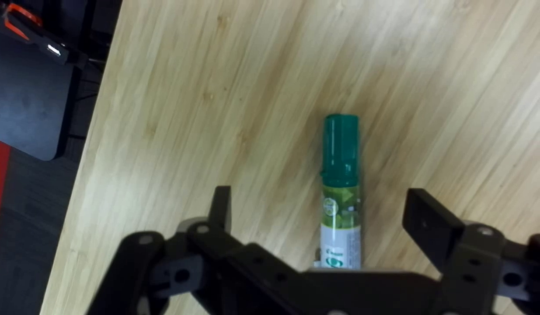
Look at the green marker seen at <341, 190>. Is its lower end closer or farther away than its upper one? Farther away.
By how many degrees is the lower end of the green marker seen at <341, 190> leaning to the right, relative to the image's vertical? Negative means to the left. 1
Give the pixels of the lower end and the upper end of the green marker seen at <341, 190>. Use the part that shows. <342, 269> and <339, 114>
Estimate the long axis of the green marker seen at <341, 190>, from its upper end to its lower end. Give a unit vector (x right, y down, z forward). (0.04, 1.00, 0.08)
